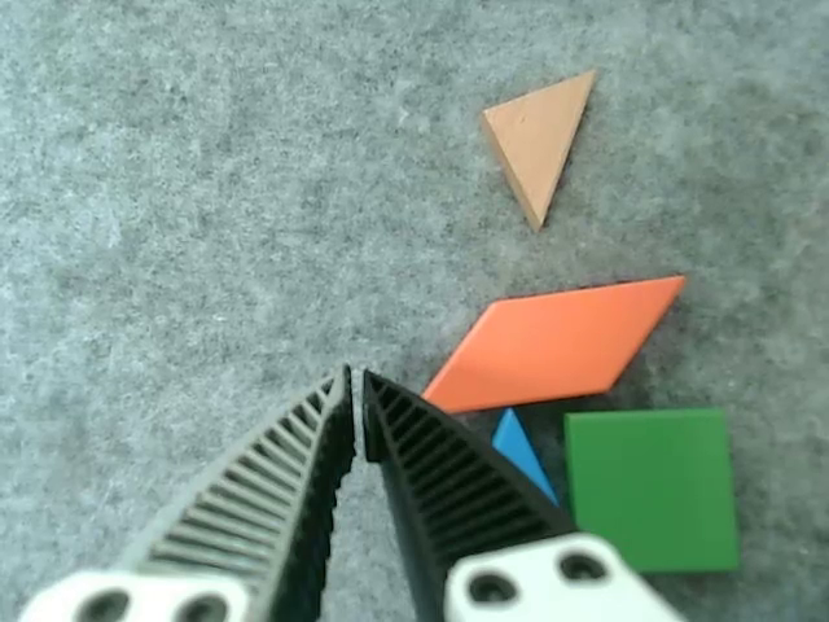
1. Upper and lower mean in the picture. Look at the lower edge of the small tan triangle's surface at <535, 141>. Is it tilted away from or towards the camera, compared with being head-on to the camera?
towards
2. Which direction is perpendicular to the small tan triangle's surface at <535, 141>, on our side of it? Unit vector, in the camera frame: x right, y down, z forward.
(-0.05, -0.20, -0.98)
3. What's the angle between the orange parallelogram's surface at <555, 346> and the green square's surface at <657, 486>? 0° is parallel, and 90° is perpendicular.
2 degrees
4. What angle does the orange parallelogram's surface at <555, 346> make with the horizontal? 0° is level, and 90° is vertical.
3 degrees
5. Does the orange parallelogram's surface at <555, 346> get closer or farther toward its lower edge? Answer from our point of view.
closer
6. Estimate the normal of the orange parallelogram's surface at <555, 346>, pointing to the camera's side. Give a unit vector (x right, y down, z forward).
(-0.06, -0.21, -0.98)
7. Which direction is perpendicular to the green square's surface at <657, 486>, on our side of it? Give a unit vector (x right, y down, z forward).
(-0.06, -0.18, -0.98)
